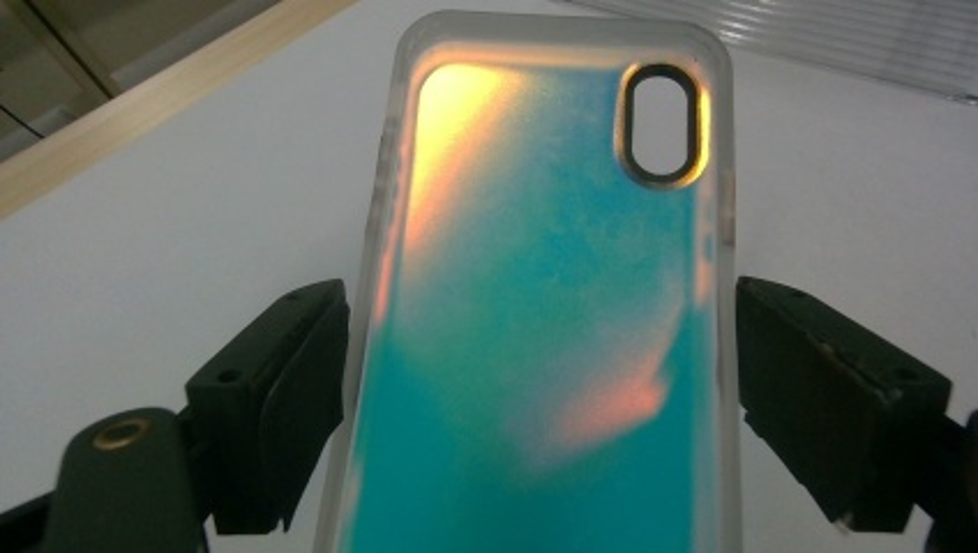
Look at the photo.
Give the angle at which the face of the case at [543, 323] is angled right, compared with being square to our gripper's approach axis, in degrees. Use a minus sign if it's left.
-3
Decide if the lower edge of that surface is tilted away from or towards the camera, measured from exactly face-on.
towards the camera
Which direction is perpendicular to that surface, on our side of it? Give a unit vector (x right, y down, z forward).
(-0.05, -0.24, -0.97)
